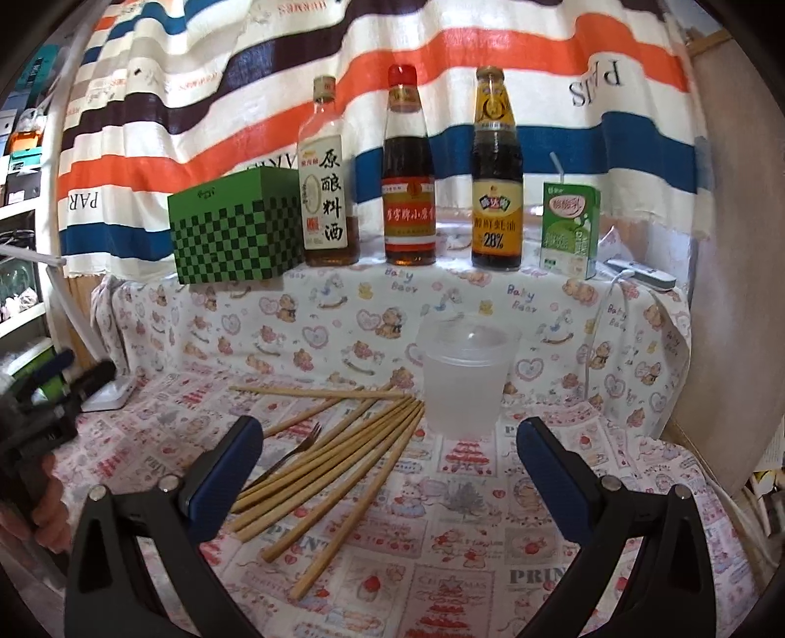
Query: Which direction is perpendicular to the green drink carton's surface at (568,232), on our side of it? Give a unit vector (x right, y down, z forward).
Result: x=-0.81, y=0.21, z=-0.56
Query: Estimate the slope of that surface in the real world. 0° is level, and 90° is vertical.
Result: 90°
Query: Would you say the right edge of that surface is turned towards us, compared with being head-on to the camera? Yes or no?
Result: yes
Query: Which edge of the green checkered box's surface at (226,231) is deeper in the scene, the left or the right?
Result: left
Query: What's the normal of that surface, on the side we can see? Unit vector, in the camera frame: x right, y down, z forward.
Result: x=-0.17, y=0.39, z=-0.90
